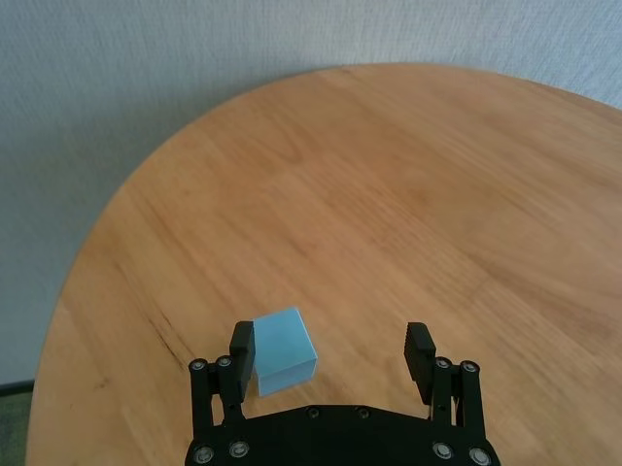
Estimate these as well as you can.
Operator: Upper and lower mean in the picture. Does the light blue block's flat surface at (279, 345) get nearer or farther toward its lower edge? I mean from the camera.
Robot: Nearer
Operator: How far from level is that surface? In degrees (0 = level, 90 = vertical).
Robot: 0 degrees
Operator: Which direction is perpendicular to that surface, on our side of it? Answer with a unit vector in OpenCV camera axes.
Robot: (0.08, -0.62, -0.78)
